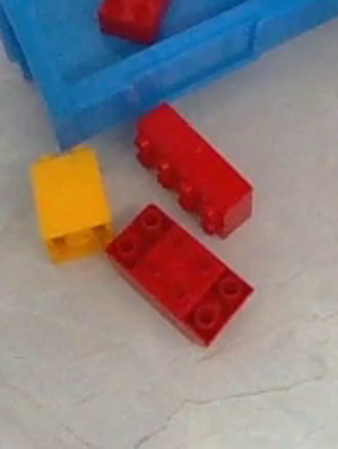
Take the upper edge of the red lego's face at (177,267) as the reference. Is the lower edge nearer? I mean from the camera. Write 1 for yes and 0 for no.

1

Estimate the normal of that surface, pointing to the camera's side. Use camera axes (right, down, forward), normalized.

(-0.09, -0.28, -0.95)

